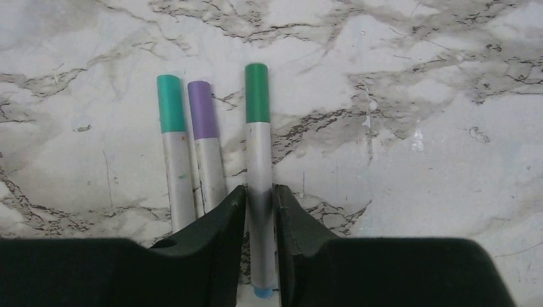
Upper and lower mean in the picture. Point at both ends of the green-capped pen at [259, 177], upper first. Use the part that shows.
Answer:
[255, 63] and [263, 298]
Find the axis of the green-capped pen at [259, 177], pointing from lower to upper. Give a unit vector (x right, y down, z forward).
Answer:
(-0.03, -1.00, -0.03)
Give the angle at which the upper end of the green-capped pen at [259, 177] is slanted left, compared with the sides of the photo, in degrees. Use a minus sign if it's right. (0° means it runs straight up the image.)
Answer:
2
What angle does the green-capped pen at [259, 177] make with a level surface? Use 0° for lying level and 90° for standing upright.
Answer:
2°
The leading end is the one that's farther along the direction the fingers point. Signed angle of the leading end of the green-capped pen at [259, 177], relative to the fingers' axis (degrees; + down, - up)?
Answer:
-42
